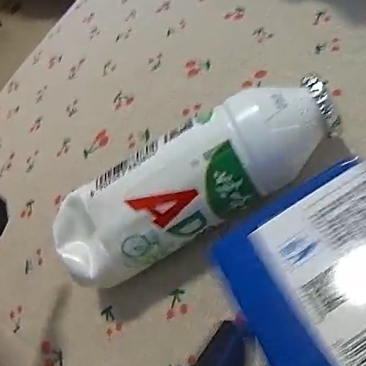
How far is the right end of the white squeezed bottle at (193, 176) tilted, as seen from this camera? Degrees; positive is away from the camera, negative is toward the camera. -11
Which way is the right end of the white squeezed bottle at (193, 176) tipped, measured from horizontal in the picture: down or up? up
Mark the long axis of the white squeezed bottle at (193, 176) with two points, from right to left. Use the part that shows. (331, 99) and (63, 262)
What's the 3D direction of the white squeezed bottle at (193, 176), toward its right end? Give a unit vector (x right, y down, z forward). x=0.85, y=-0.49, z=-0.20
